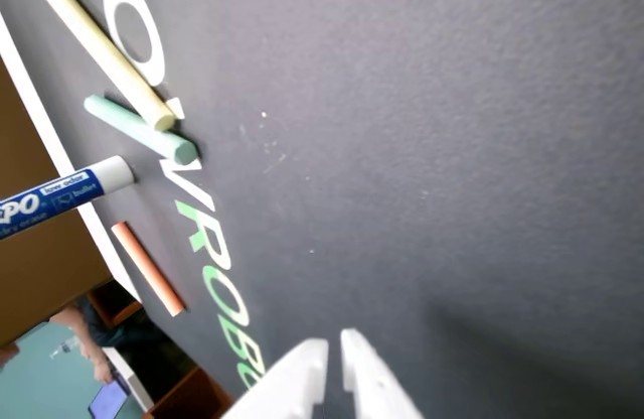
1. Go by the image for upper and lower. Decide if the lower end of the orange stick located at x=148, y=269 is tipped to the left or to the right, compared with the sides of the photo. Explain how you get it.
Ends: lower x=178, y=313; upper x=116, y=224
Result: To the right.
